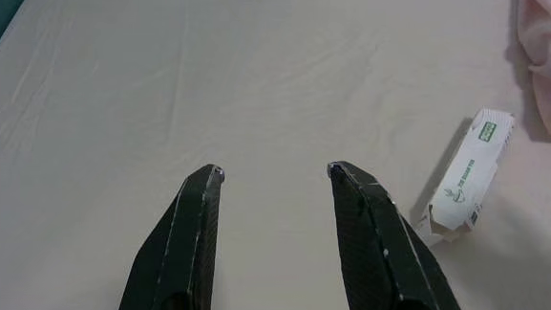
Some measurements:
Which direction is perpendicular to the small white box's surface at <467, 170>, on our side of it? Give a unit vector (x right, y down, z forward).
(-0.10, -0.53, -0.84)
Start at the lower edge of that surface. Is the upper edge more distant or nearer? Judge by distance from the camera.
More distant
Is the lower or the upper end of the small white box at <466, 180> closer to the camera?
The lower end
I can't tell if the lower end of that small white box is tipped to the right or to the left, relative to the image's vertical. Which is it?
To the left
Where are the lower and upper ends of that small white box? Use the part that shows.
<434, 248> and <499, 110>
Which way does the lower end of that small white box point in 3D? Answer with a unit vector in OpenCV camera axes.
(-0.55, 0.74, -0.38)
